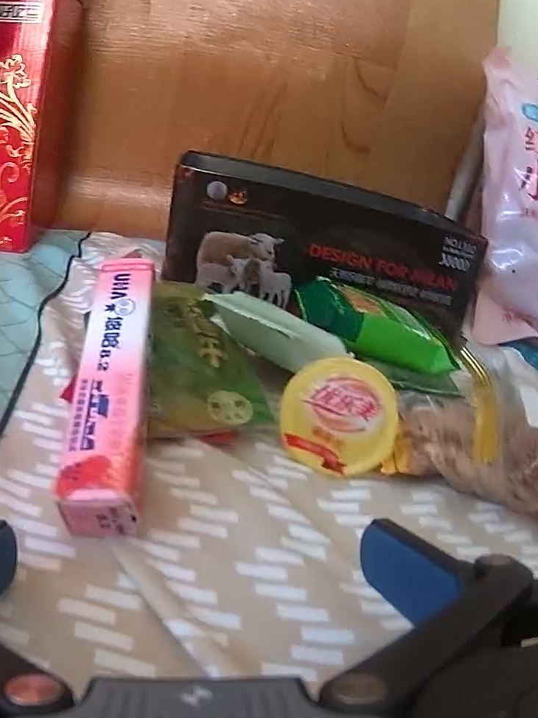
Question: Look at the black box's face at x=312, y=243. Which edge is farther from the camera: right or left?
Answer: the right edge

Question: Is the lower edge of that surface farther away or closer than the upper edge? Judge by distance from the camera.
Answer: farther away

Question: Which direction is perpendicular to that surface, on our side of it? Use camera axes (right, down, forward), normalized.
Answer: [0.09, 0.41, -0.91]

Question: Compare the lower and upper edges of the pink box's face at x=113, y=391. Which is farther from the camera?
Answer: the upper edge

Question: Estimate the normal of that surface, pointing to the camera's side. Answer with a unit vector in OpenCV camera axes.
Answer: [0.05, -0.71, -0.71]

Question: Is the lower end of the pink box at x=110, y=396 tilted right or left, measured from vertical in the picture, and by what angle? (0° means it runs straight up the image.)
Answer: 8 degrees left

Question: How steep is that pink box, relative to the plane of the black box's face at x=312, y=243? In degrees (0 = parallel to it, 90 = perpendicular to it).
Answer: 69 degrees

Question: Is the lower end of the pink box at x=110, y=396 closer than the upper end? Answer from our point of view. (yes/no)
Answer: yes

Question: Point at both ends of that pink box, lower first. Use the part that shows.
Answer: x=93, y=536 and x=132, y=257

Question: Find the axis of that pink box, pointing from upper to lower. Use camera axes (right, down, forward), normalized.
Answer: [0.08, 0.71, -0.70]

